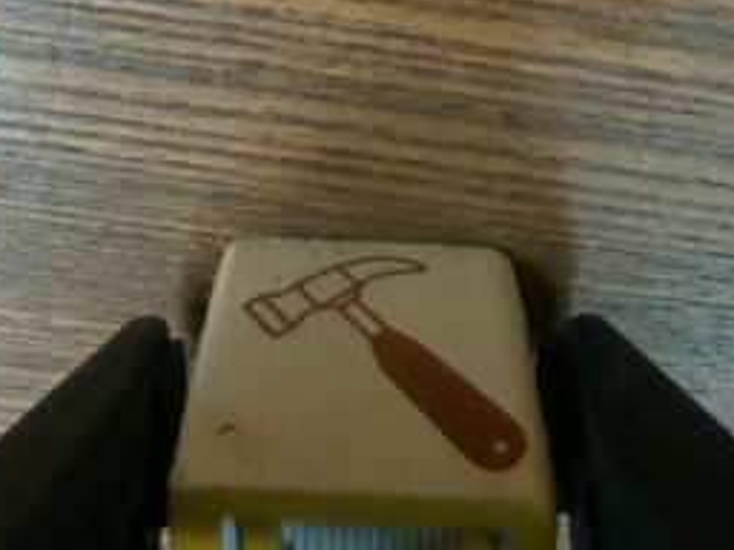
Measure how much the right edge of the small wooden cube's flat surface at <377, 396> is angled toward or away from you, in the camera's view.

2 degrees away from me

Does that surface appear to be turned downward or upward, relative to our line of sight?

Upward

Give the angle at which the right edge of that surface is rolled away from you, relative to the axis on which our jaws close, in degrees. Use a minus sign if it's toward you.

1

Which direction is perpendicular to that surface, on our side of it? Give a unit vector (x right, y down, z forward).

x=0.02, y=-0.74, z=-0.67

